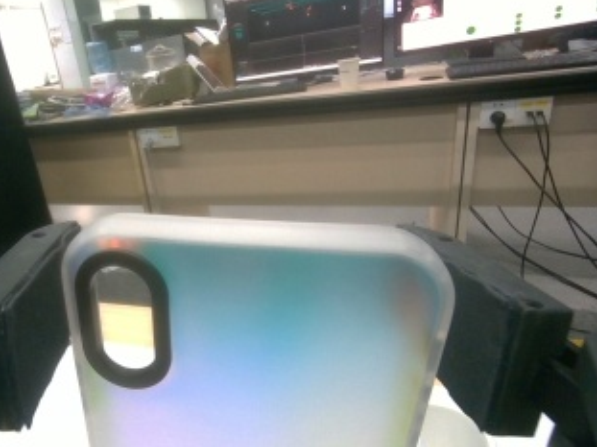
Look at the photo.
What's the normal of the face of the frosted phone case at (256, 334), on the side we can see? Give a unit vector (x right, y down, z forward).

(0.12, 0.32, -0.94)

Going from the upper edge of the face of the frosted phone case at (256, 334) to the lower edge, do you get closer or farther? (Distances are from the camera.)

farther

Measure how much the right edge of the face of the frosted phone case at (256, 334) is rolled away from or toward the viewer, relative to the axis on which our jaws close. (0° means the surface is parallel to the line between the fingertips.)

6 deg toward

